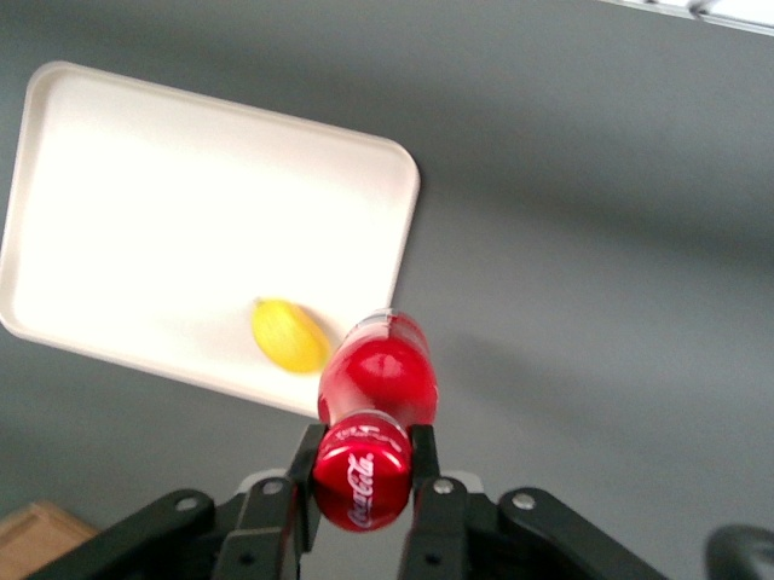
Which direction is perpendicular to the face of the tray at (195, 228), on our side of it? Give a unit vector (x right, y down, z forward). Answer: [-0.06, 0.07, -1.00]
